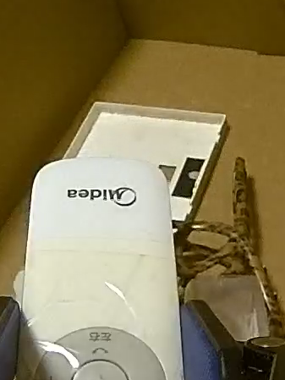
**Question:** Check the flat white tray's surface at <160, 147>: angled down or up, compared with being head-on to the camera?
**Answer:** up

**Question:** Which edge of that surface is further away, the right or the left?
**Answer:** left

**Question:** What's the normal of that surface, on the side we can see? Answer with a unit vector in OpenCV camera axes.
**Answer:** [-0.25, -0.63, -0.74]

